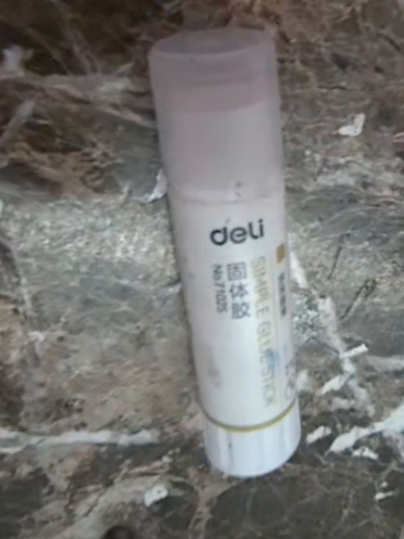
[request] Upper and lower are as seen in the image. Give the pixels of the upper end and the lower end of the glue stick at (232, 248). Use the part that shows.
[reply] (206, 29) and (258, 475)
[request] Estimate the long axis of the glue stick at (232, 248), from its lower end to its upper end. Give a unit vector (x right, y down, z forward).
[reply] [-0.13, -0.86, -0.50]
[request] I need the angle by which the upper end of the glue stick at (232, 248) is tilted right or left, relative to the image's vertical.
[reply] 7 deg left
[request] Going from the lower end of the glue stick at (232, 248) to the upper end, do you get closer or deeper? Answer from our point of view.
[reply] closer
